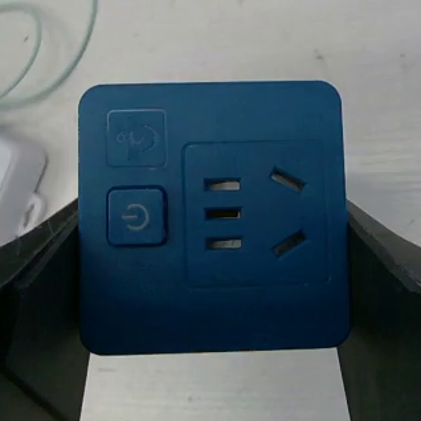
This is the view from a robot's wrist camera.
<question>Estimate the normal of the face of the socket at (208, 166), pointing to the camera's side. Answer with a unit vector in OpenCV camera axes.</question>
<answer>[0.00, -0.01, -1.00]</answer>
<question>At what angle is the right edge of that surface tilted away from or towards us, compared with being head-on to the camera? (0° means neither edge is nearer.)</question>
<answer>0°.</answer>
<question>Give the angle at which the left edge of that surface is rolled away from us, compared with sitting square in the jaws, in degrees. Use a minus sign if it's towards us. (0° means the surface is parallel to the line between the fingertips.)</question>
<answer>-1</answer>
